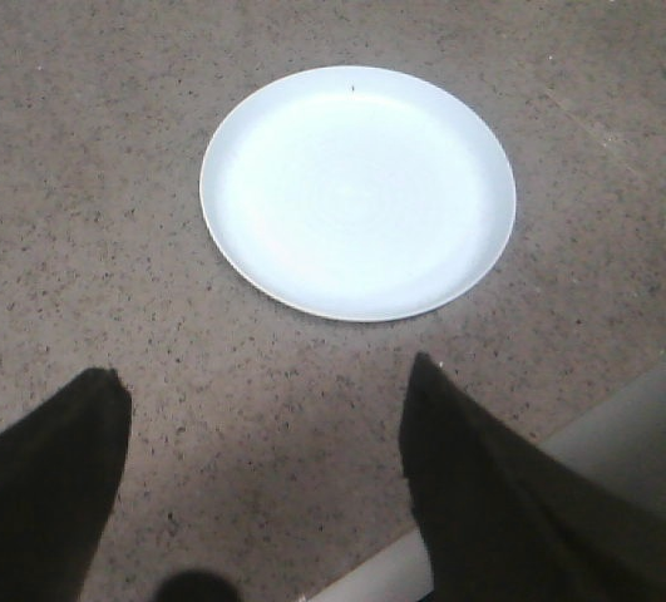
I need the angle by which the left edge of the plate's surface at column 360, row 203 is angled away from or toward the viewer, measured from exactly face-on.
7 degrees toward the viewer

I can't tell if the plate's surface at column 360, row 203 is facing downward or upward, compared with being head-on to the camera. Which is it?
upward

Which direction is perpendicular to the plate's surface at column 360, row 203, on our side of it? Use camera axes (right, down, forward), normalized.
(0.07, -0.41, -0.91)

